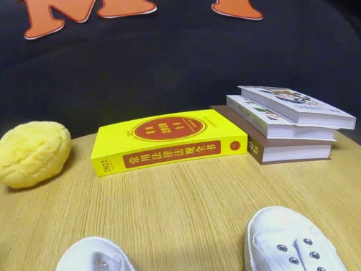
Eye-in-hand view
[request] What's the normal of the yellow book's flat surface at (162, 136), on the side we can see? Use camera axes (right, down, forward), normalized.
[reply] [-0.11, -0.91, -0.40]
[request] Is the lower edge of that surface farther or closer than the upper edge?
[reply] closer
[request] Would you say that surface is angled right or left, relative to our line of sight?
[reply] left
